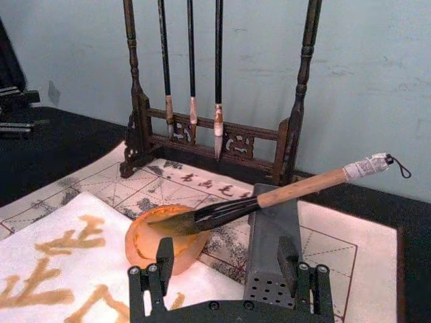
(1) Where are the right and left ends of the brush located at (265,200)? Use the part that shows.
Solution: (394,159) and (150,236)
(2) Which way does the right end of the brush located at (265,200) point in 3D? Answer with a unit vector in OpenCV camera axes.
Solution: x=0.85, y=-0.35, z=-0.39
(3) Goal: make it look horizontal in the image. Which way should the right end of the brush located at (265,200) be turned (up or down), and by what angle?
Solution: Turn it 18° down.
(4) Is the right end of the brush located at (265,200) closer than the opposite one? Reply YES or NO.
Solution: YES
